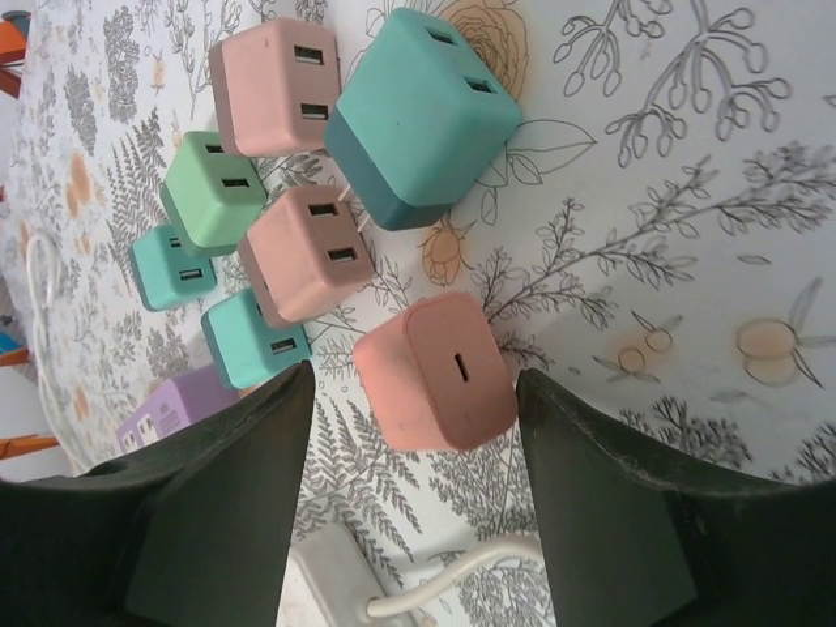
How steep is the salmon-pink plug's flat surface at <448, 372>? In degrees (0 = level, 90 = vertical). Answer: 76 degrees
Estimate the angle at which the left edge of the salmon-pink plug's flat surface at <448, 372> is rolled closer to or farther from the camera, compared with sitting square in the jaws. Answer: closer by 28 degrees
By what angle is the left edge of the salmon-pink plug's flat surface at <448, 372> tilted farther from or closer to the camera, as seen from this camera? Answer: closer by 31 degrees
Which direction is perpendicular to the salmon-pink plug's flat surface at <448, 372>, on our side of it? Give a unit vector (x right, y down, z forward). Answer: [0.47, -0.20, -0.86]
